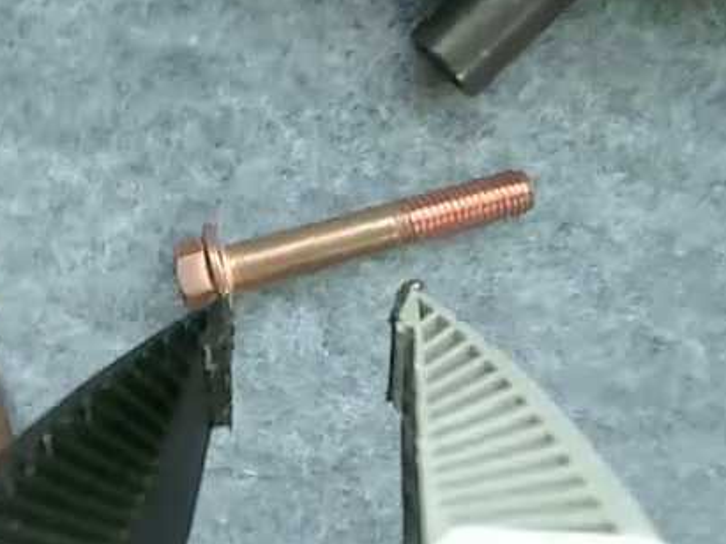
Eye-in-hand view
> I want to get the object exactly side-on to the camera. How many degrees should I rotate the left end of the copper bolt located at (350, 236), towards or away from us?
Turn it away from us by 6°
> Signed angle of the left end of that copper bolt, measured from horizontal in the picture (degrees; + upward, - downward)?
-15
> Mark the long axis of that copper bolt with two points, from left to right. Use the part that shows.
(178, 283) and (532, 186)
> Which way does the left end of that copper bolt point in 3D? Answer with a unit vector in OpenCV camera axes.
x=-0.96, y=0.27, z=-0.11
